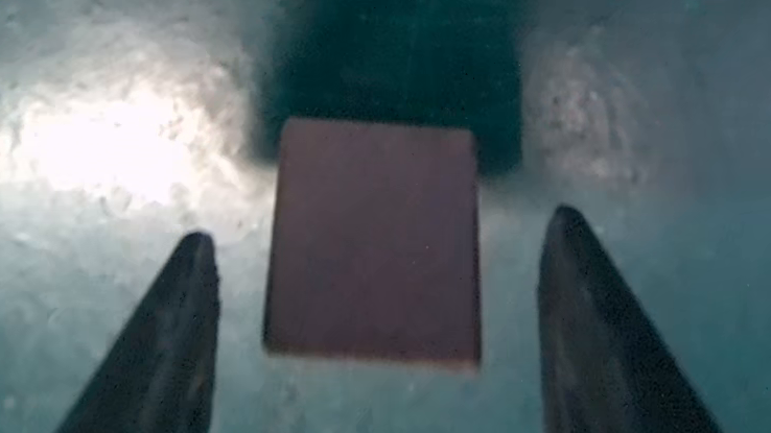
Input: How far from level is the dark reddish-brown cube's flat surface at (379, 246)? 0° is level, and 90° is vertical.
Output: 46 degrees.
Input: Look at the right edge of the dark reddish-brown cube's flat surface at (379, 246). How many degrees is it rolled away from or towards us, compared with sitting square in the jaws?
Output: Towards by 2 degrees.
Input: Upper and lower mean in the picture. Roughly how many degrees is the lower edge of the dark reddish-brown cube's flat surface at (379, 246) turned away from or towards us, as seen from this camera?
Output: Towards by 7 degrees.
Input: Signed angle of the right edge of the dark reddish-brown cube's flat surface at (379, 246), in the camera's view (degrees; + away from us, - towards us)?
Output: 1
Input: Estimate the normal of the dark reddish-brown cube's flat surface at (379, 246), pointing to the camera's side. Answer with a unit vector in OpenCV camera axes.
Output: x=0.03, y=-0.15, z=-0.99
